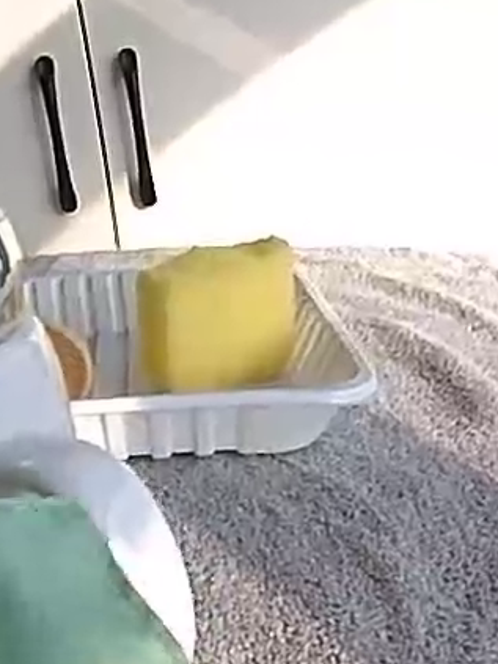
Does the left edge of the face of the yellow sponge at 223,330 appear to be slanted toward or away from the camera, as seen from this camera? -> toward the camera
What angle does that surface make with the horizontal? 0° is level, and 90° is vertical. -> 90 degrees
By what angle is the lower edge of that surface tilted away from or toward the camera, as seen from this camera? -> away from the camera by 16 degrees
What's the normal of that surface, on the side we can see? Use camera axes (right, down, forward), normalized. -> x=0.50, y=0.25, z=-0.83
